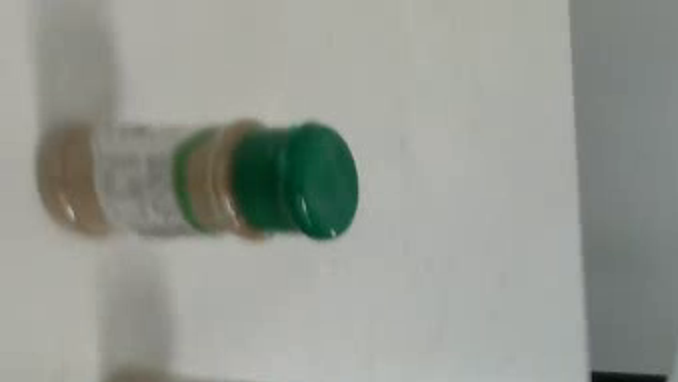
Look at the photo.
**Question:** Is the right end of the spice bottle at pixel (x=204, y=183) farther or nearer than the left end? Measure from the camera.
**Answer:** nearer

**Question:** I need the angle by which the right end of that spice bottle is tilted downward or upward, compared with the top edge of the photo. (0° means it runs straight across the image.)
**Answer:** 1° down

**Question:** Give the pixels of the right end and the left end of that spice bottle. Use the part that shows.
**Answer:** (x=357, y=185) and (x=38, y=180)

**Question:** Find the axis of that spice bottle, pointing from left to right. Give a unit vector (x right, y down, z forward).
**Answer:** x=0.85, y=-0.01, z=-0.53

